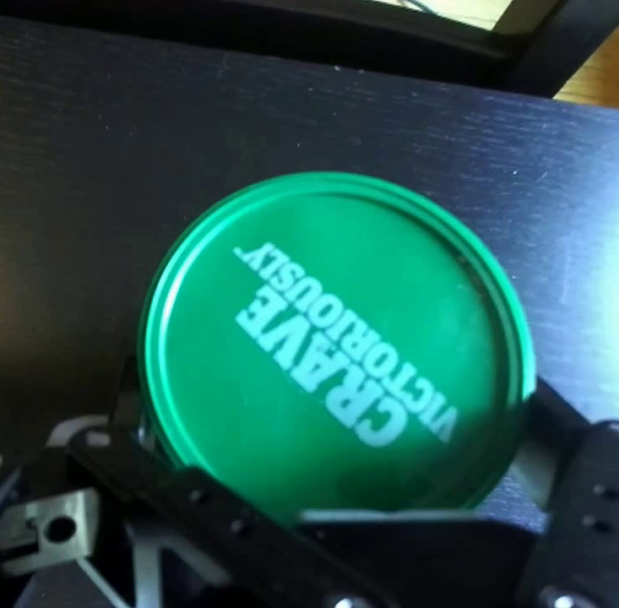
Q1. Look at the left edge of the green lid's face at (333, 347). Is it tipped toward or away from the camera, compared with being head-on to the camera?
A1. toward

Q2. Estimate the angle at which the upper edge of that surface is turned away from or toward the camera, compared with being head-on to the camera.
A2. away by 12°

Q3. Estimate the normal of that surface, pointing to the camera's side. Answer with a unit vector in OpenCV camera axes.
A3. (0.16, -0.27, -0.95)

